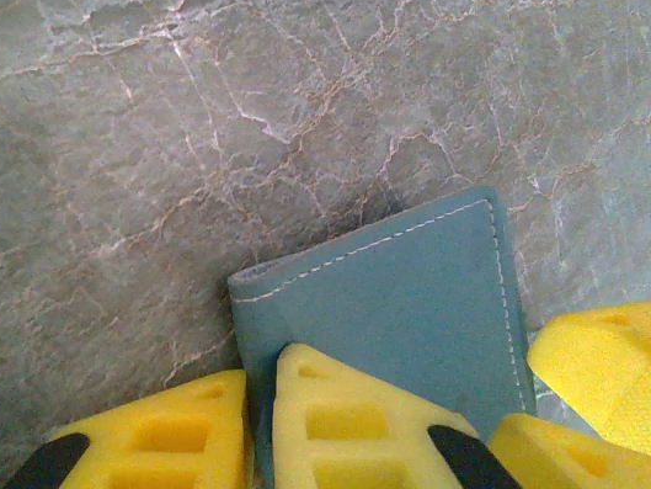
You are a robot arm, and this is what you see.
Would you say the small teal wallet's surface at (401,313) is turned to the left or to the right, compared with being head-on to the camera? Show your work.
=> Normal (right, down, forward): x=0.55, y=0.16, z=-0.82
Result: Right
